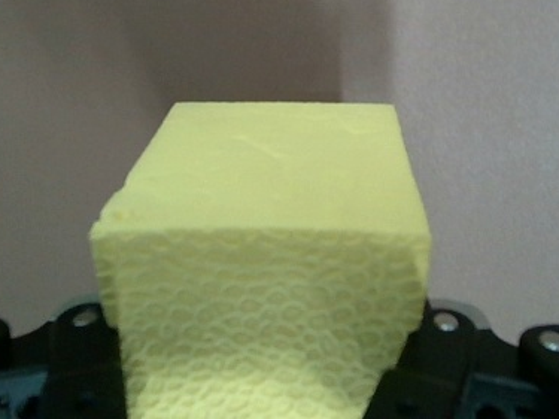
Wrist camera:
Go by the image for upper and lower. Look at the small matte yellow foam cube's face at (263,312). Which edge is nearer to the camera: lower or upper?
the upper edge
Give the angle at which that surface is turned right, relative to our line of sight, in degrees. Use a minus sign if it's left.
-6
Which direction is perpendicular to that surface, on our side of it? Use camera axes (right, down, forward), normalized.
x=-0.06, y=0.44, z=-0.90
